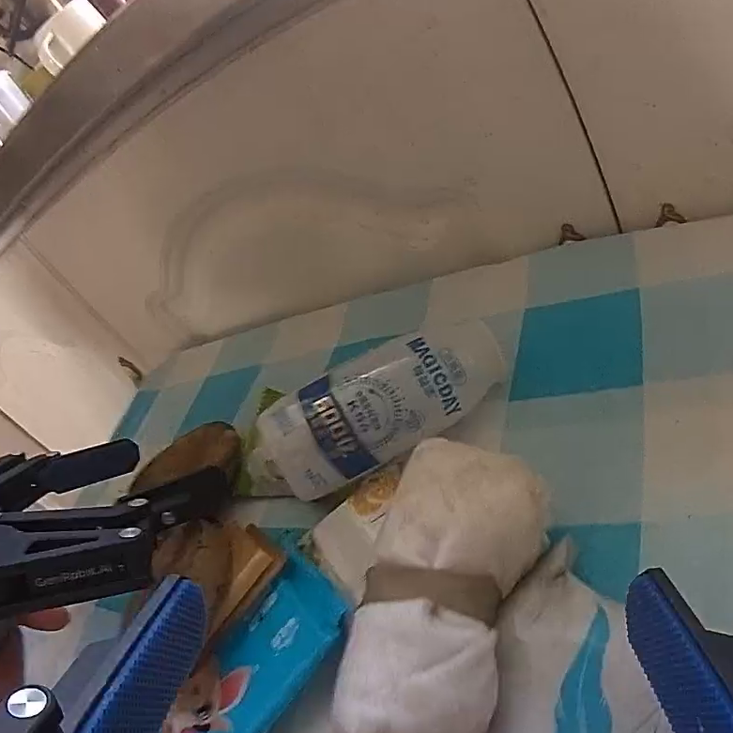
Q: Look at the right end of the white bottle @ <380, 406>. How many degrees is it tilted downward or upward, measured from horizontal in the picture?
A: 29° up.
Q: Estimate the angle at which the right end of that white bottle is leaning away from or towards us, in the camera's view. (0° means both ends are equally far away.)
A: 7° away.
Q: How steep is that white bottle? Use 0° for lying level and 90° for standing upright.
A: 11°.
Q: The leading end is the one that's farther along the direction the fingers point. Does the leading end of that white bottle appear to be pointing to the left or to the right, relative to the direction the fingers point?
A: Right.
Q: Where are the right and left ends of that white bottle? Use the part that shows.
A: <497, 343> and <264, 471>
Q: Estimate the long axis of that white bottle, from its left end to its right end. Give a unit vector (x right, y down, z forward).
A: (0.88, -0.47, 0.12)
